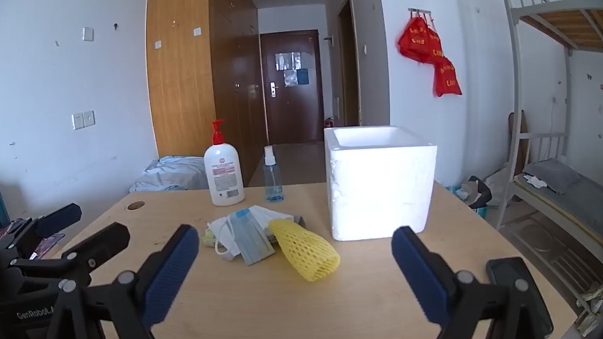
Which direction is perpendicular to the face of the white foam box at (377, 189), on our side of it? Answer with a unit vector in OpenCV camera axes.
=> x=-0.05, y=0.35, z=-0.93
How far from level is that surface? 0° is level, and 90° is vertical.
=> 90°.
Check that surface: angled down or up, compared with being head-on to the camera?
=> Down.
